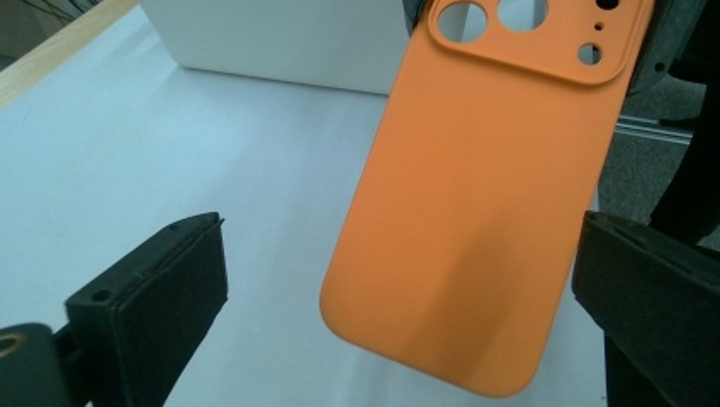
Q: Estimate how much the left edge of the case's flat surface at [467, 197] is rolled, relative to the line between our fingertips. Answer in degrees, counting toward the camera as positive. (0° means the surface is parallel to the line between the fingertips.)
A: -7
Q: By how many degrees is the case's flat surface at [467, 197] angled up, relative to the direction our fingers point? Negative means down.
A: 23
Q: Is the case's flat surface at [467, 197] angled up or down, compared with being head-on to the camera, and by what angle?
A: up by 6 degrees
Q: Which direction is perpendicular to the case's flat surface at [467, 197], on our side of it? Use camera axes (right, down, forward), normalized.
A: x=-0.13, y=-0.09, z=-0.99
